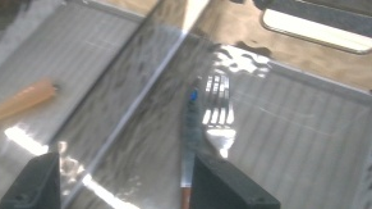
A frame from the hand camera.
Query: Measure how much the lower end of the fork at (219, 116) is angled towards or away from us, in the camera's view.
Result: towards us by 34 degrees
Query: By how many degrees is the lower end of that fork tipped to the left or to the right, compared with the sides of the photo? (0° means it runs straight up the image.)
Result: to the right by 5 degrees
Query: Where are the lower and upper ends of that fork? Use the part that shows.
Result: (223, 158) and (215, 74)
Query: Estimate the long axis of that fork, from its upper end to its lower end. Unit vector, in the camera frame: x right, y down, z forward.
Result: [0.04, 0.81, -0.59]
